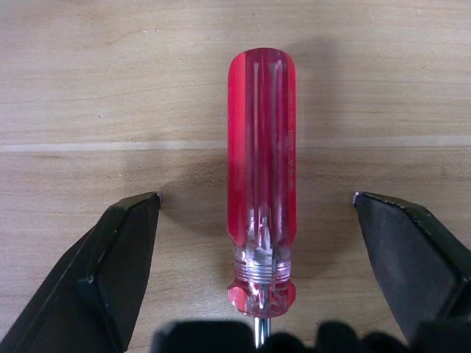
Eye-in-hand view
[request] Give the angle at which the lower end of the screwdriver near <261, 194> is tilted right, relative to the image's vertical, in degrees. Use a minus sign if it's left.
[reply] 1
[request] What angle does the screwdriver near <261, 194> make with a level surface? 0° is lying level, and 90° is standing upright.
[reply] 2°
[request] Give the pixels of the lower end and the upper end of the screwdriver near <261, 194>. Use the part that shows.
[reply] <263, 347> and <260, 48>
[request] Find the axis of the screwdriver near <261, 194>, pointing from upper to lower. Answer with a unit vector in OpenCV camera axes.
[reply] (0.01, 1.00, -0.03)
